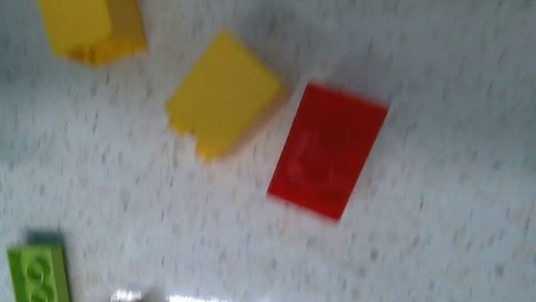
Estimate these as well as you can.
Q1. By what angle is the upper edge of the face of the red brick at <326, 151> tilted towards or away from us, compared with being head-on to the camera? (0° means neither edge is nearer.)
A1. 2° towards.

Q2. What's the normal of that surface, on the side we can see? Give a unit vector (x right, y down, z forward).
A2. x=-0.22, y=0.03, z=-0.98

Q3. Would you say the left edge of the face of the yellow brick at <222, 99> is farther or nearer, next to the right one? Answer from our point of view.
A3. Farther.

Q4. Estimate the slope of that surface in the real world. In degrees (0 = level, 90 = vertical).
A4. 3°.

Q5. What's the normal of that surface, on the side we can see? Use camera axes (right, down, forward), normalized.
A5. x=-0.21, y=0.00, z=-0.98

